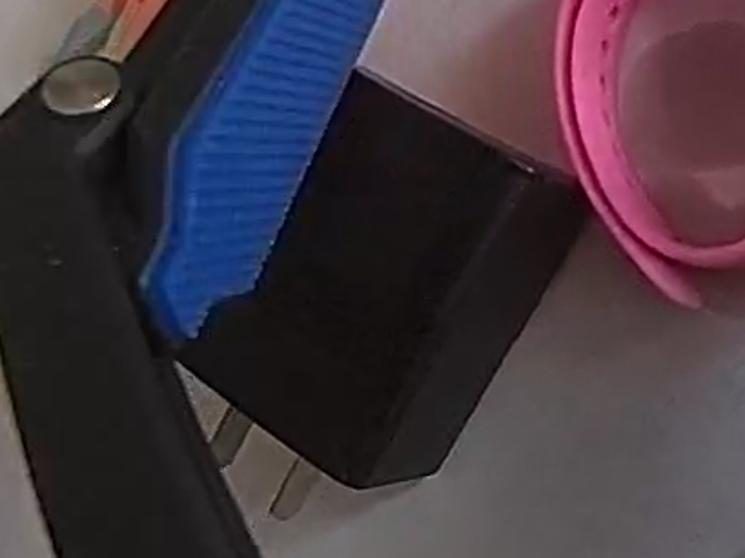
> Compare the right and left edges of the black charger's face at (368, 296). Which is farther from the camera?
The left edge
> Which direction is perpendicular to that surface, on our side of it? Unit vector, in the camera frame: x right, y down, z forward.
[-0.49, 0.00, -0.87]
